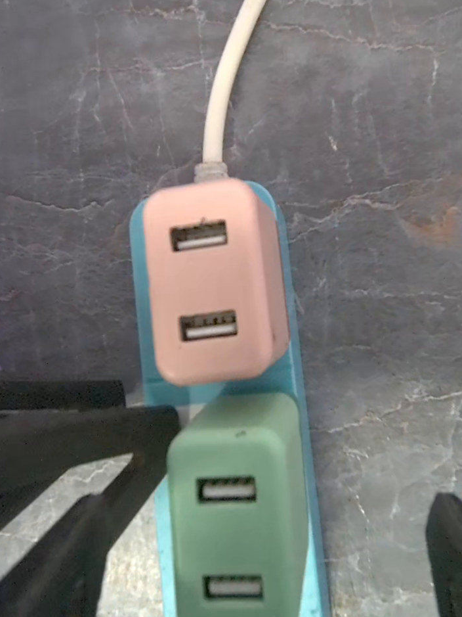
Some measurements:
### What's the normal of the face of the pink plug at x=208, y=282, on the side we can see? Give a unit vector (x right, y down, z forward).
[-0.23, 0.02, -0.97]

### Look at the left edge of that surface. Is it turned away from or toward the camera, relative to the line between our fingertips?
Away.

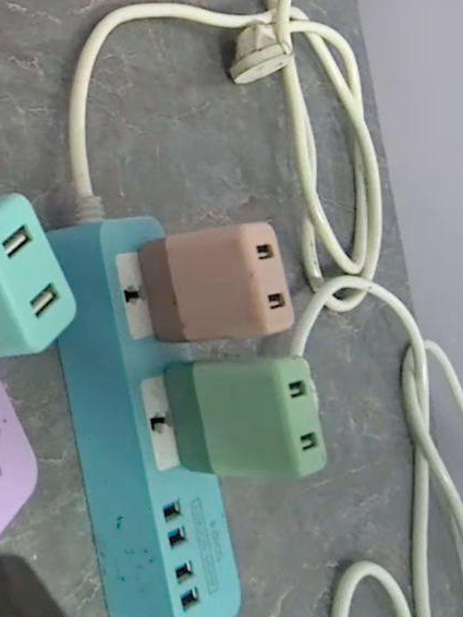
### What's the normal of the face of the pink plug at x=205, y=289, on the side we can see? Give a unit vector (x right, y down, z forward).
[-0.43, 0.14, -0.89]

